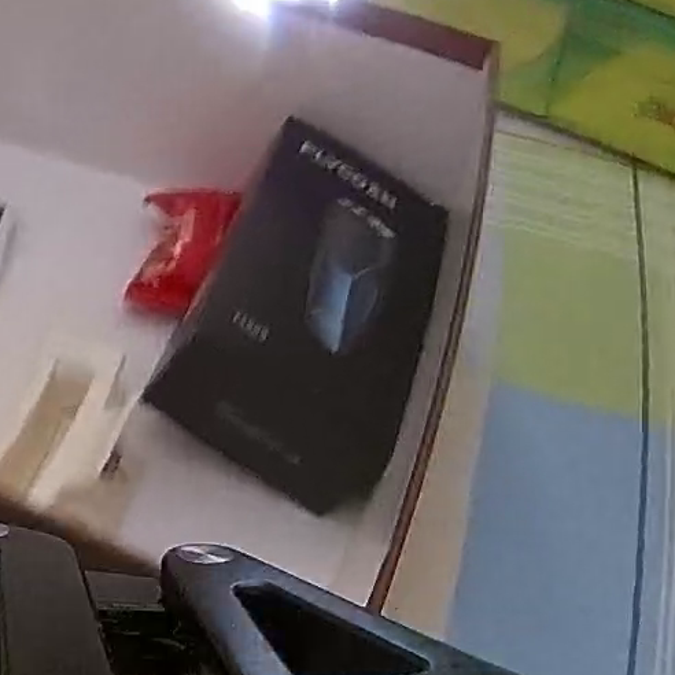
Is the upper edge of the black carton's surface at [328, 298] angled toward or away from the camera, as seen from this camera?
Away from the camera

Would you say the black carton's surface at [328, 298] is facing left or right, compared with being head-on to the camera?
Right

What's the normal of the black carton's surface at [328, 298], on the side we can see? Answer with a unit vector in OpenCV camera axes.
[0.48, -0.52, -0.71]

